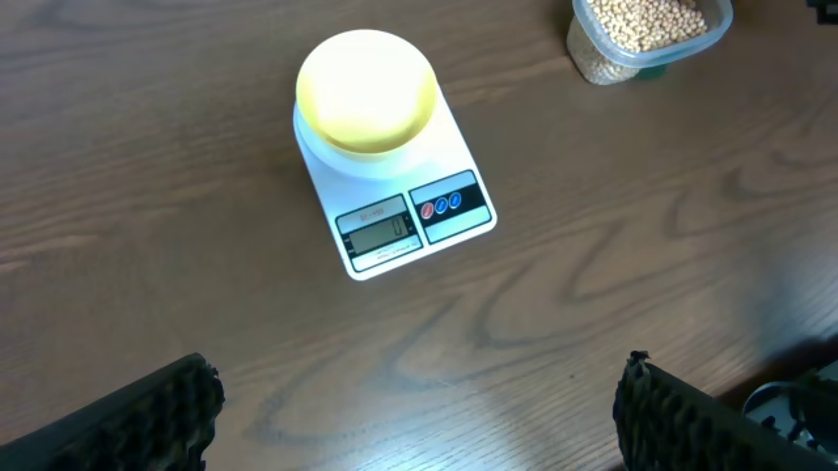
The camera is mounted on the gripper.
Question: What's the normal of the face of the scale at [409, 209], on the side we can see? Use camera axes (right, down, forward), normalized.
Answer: x=0.14, y=-0.16, z=-0.98

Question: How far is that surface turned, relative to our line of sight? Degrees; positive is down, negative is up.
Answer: -13

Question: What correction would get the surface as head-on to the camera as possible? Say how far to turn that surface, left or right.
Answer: turn it 7° left

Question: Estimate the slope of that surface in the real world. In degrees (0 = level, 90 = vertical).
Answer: 6°

